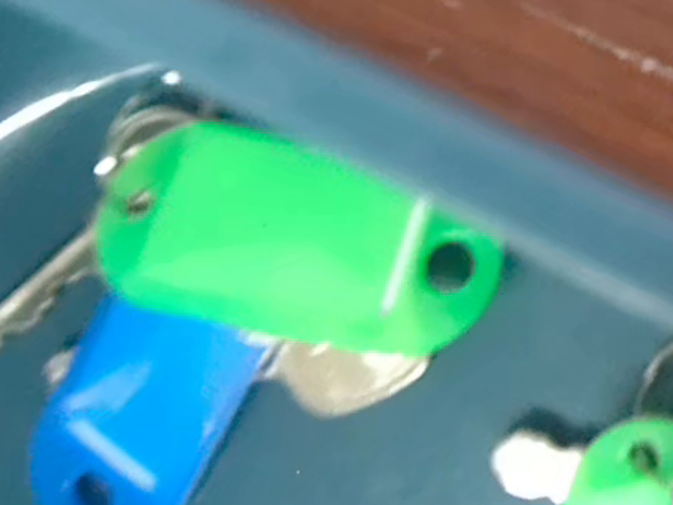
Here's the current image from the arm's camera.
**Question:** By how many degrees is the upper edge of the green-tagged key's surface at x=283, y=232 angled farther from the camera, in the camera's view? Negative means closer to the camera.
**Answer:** 4

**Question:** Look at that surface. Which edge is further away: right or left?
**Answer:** the left edge

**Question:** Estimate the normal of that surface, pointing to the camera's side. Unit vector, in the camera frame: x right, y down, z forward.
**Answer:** (-0.30, -0.05, -0.95)

